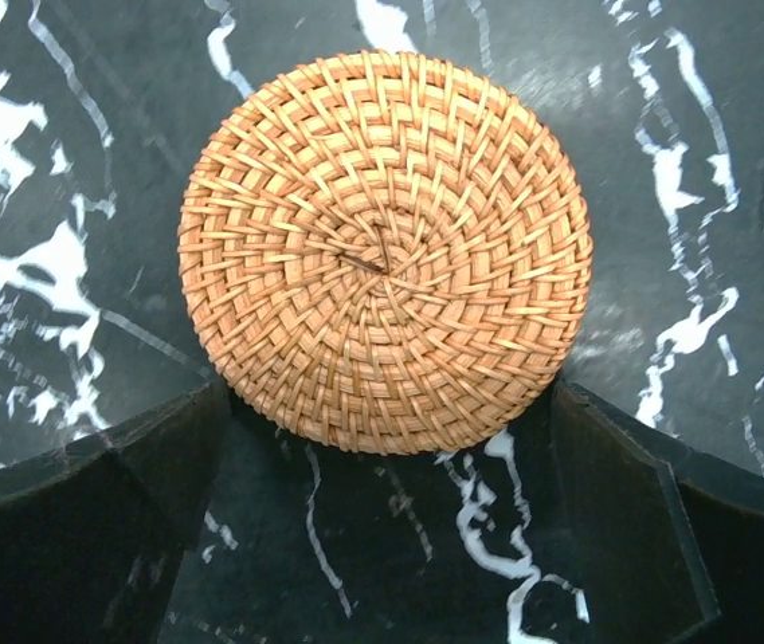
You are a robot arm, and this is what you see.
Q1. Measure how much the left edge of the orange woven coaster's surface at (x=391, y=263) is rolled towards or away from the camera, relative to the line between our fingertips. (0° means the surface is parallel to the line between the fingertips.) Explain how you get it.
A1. Normal (right, down, forward): x=-0.09, y=0.13, z=-0.99
Line between the fingertips: x=1.00, y=-0.01, z=-0.04
Result: Away from the camera by 3 degrees

